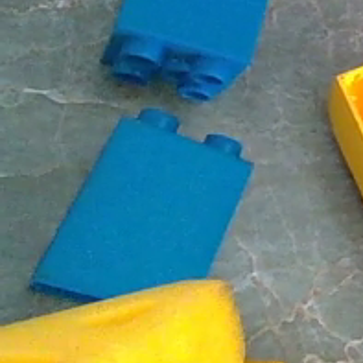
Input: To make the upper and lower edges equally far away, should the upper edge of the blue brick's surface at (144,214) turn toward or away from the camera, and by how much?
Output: turn it 7° toward the camera
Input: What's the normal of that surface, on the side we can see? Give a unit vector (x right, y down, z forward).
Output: [0.17, -0.15, -0.97]
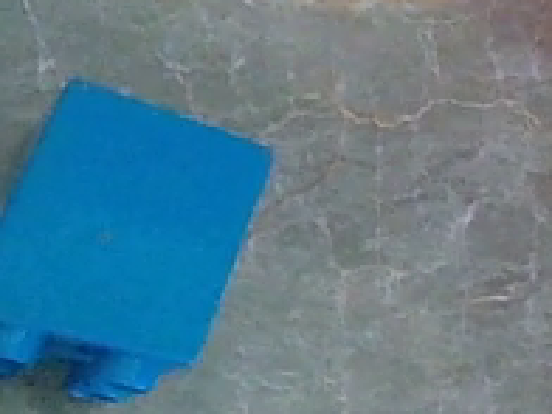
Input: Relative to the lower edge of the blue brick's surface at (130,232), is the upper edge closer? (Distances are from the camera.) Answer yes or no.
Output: no
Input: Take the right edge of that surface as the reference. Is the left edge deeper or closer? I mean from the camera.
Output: closer
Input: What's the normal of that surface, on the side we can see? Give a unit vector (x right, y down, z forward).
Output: [0.29, -0.20, -0.93]
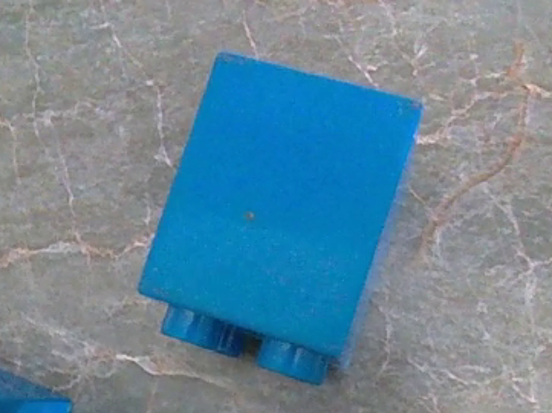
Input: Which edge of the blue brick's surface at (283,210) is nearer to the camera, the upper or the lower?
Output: lower
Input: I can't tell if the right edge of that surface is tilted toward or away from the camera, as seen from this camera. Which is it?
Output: toward
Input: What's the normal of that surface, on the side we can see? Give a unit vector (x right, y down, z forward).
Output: [-0.15, -0.31, -0.94]
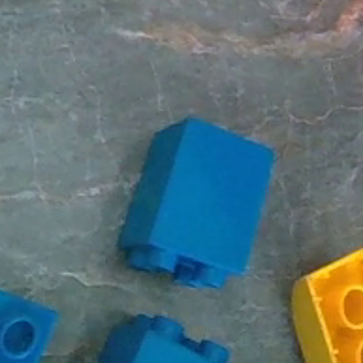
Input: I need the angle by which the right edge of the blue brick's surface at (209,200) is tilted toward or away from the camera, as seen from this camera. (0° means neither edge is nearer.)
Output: 22° away
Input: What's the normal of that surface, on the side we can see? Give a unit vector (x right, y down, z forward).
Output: [0.35, -0.10, -0.93]
